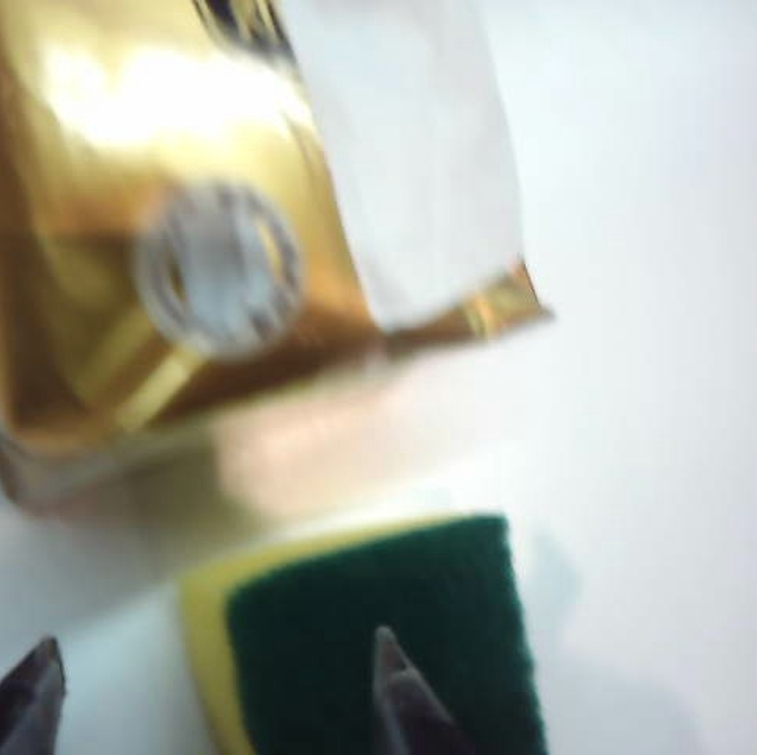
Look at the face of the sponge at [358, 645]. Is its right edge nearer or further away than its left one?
Further away

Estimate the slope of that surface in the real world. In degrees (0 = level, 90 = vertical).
3 deg

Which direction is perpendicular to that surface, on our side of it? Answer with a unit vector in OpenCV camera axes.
(0.60, -0.16, -0.78)

